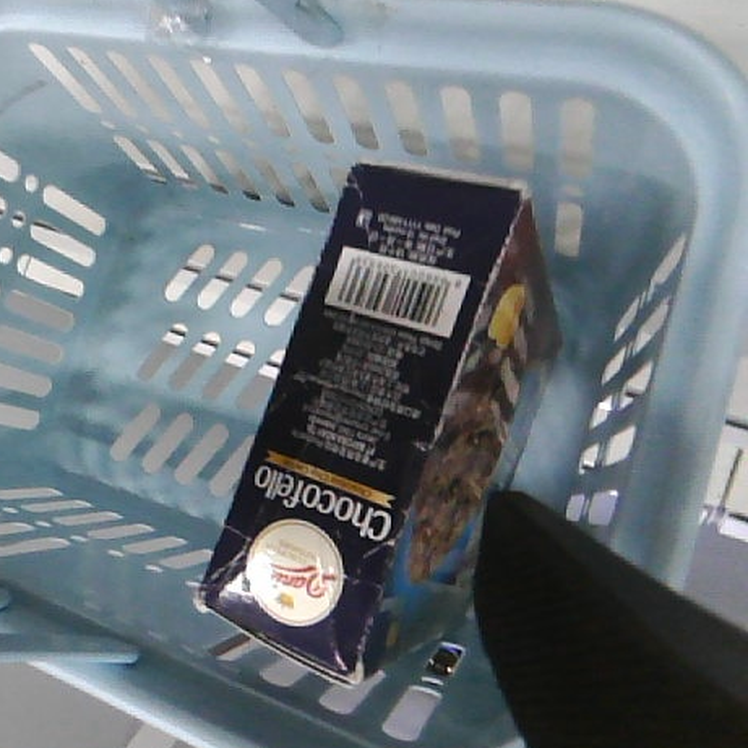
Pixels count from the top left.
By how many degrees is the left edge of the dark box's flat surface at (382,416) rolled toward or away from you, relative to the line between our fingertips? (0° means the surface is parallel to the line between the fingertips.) 22 degrees away
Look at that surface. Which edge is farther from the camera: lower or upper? upper
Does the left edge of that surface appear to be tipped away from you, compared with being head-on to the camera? yes
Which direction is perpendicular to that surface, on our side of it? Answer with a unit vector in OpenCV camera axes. [-0.19, -0.20, -0.96]
